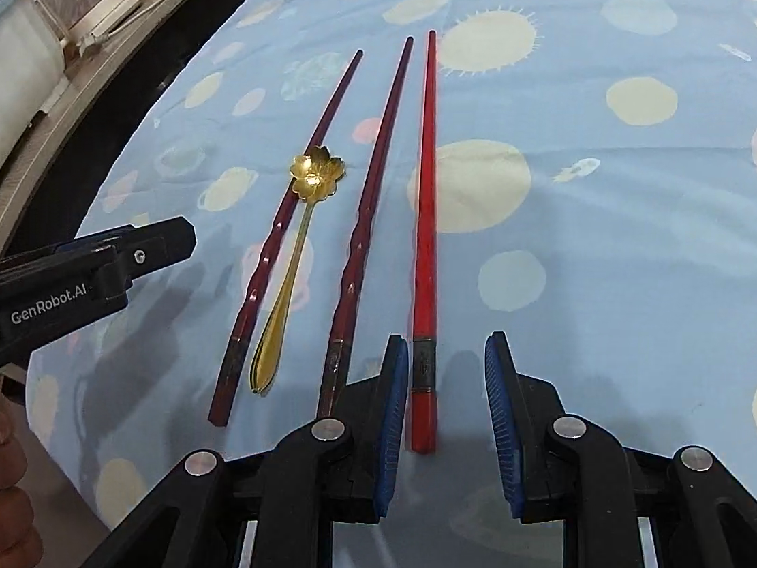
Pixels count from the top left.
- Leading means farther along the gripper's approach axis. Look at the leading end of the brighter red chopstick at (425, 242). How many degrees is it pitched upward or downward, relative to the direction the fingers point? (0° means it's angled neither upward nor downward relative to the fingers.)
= 43° upward
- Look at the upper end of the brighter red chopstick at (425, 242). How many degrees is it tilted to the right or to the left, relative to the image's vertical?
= 1° to the right
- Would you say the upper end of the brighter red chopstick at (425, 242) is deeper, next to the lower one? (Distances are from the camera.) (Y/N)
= Y
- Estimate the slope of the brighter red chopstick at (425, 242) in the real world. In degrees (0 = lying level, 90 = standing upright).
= 0°
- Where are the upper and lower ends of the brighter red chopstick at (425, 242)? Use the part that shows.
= (431, 30) and (423, 453)
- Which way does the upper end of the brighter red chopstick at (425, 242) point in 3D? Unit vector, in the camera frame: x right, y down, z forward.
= x=0.07, y=-0.89, z=0.44
